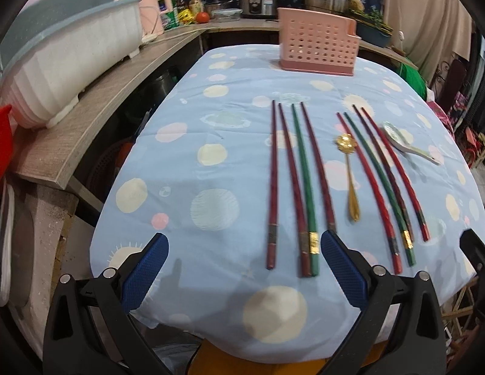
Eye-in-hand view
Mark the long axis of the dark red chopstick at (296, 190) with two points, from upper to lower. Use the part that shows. (279, 103) and (306, 277)
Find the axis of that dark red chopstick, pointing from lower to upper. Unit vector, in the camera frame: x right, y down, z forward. (0.01, -0.85, 0.53)
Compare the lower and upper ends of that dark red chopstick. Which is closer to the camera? Lower.
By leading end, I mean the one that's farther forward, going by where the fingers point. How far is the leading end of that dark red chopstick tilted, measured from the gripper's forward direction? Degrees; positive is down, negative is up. -40
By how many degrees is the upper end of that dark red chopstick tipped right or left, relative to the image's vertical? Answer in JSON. {"direction": "left", "degrees": 9}
